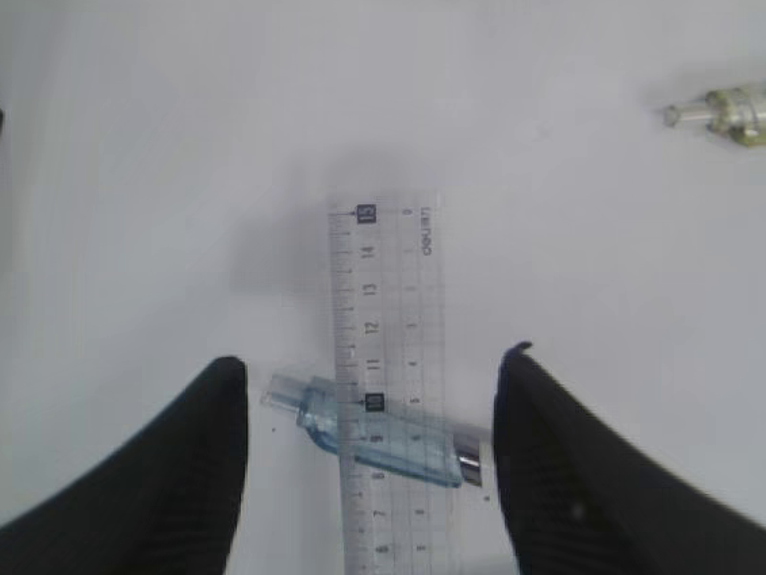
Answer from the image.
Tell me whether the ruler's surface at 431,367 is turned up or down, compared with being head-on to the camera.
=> down
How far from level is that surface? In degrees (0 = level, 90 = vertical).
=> 1 deg
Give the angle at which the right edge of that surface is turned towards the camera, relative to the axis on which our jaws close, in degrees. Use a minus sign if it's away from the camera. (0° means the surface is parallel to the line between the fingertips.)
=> 2
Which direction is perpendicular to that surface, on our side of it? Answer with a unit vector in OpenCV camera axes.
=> (0.00, 0.19, -0.98)
